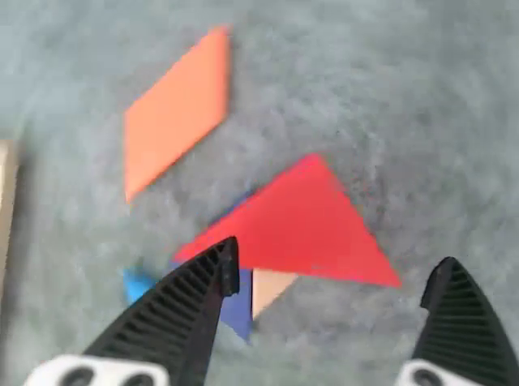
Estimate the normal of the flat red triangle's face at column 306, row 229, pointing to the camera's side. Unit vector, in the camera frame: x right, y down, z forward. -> x=0.11, y=0.11, z=-0.99
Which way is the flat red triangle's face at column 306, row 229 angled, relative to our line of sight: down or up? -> down
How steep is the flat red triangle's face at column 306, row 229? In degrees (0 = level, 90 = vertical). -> 4 degrees
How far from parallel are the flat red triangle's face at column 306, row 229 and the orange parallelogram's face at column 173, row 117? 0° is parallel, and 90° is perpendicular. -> 4 degrees
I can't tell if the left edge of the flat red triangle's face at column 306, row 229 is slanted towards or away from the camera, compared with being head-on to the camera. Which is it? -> towards the camera
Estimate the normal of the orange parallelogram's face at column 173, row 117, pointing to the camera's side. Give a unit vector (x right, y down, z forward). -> x=0.06, y=0.16, z=-0.99
